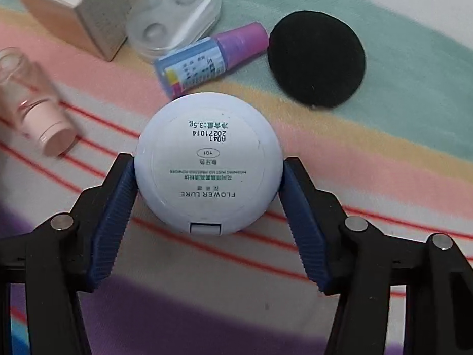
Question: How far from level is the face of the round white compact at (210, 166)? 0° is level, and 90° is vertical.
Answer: 2 deg

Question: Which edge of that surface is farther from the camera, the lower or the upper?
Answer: Upper

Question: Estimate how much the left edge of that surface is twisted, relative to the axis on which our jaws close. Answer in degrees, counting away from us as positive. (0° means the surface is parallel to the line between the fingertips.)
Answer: 2

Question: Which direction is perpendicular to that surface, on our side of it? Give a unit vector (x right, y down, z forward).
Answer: (0.07, -0.15, -0.99)

